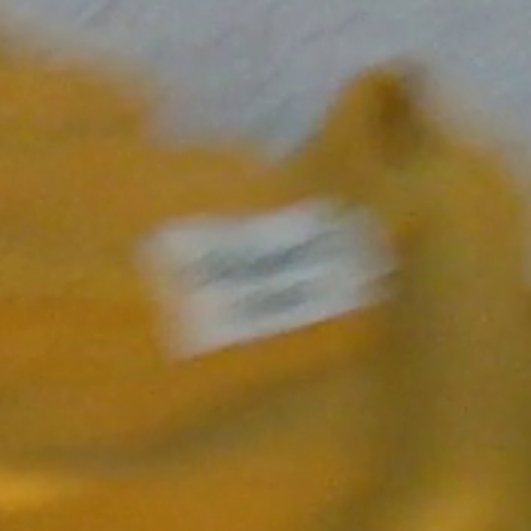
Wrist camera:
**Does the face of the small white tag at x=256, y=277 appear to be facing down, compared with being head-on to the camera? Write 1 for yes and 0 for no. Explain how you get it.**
Normal (right, down, forward): (0.61, -0.50, -0.61)
Result: 0

